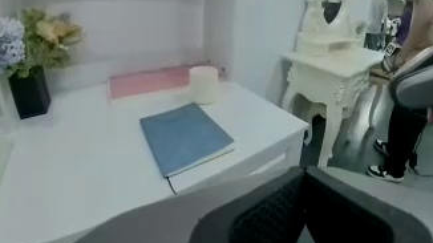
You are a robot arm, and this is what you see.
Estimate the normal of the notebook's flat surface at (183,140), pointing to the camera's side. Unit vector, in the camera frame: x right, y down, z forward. (-0.11, -0.82, -0.56)
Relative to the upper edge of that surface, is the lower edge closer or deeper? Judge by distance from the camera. Closer.
